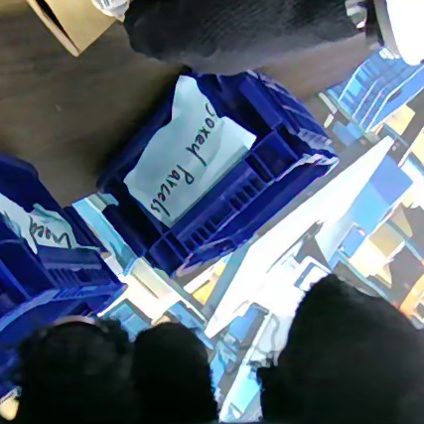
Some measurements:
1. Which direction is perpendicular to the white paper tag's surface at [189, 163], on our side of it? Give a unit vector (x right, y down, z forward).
(-0.29, 0.23, -0.93)
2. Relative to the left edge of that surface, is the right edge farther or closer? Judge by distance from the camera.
closer
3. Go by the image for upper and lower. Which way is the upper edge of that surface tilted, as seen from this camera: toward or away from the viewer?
toward
